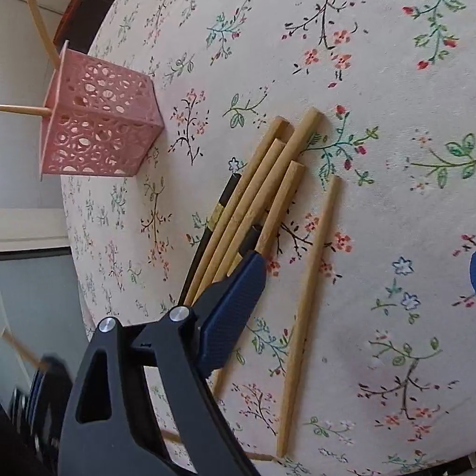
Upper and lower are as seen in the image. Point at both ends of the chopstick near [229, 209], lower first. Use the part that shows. [186, 305] and [282, 117]
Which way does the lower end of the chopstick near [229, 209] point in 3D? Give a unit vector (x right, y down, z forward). [-0.42, 0.74, 0.53]
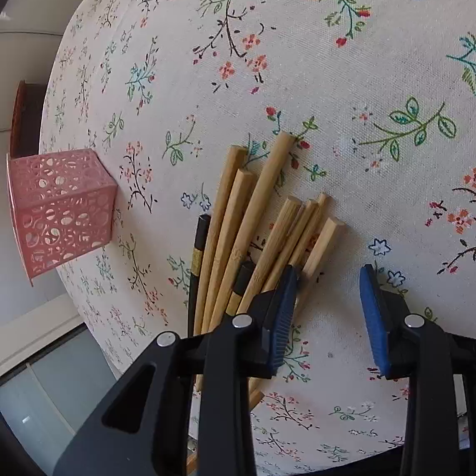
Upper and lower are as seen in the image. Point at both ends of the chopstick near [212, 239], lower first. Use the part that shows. [196, 334] and [238, 145]
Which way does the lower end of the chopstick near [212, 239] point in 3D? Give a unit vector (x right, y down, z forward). [-0.25, 0.84, 0.48]
